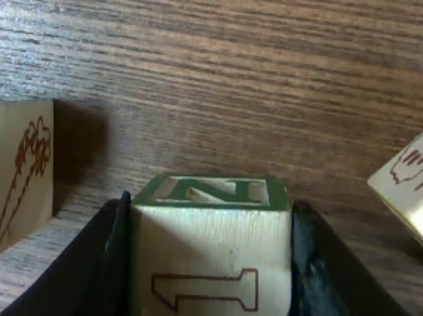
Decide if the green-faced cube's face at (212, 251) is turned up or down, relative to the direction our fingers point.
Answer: Up
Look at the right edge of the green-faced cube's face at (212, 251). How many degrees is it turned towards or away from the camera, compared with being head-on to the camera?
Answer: 5° towards
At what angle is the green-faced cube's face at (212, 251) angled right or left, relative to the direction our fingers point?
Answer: 5° left
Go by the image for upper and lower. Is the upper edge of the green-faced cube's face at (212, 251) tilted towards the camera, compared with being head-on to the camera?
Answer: Yes
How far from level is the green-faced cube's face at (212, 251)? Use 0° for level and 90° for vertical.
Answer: 2°
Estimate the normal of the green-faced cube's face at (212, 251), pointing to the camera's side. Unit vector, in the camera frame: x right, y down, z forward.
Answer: x=-0.09, y=0.19, z=-0.98
